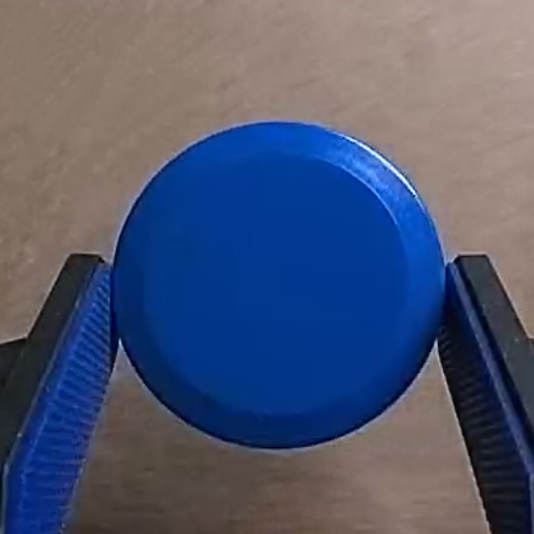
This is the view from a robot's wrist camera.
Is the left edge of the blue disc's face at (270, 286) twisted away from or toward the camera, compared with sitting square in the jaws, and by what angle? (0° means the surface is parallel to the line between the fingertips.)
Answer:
Away by 3°.
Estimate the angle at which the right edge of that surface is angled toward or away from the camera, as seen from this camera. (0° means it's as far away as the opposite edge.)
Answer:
Toward by 3°.
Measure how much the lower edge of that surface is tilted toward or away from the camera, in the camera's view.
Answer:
Toward by 2°.
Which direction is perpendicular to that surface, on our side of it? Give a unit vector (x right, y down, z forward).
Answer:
[-0.05, -0.06, -1.00]
